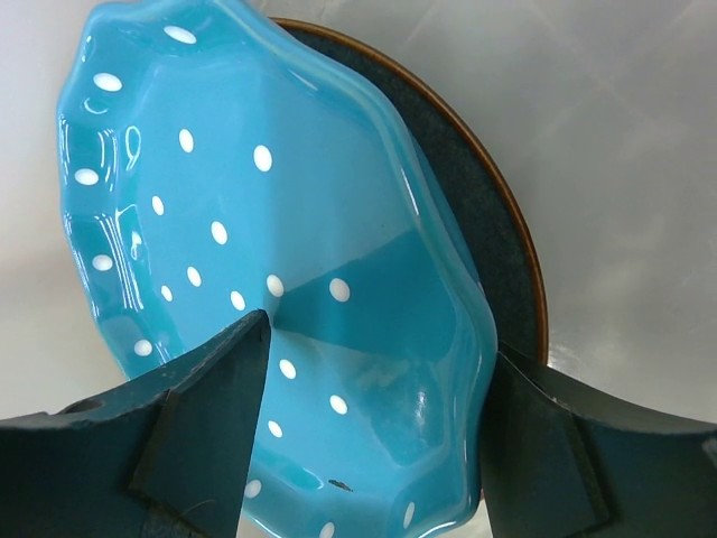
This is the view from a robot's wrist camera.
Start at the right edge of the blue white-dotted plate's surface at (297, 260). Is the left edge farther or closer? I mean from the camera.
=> farther
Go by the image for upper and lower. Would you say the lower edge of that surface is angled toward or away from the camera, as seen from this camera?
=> away
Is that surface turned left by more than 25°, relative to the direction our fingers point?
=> yes
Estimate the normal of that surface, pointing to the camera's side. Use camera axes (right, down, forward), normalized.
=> (-0.55, 0.30, -0.78)
